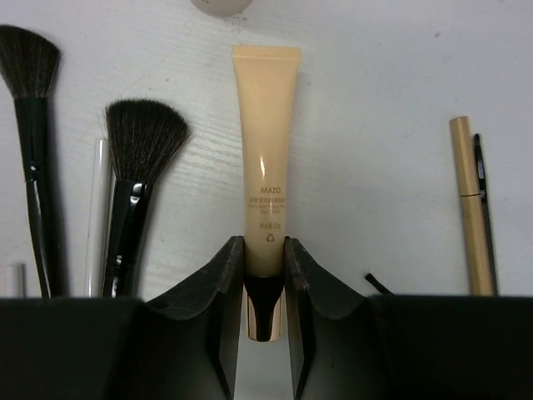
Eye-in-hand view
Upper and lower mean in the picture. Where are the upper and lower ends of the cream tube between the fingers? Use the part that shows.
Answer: [265, 46] and [262, 341]
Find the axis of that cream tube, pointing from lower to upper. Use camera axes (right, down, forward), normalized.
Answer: [0.01, -1.00, 0.01]
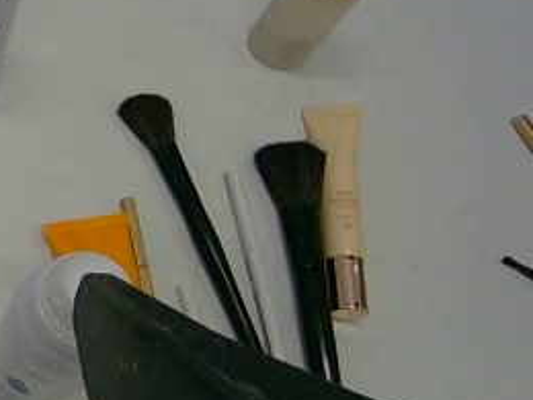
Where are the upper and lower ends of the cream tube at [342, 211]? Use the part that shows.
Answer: [336, 104] and [347, 319]
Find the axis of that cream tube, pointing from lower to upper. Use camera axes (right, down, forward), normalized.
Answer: [0.00, -0.87, 0.49]
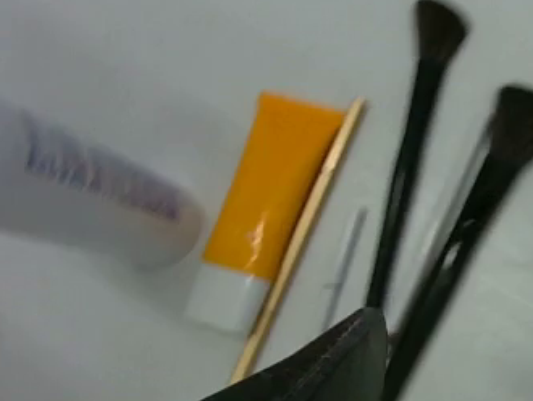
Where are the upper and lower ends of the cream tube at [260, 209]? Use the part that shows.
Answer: [305, 96] and [214, 326]
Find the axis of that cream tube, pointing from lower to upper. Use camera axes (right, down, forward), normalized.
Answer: [0.35, -0.93, 0.09]
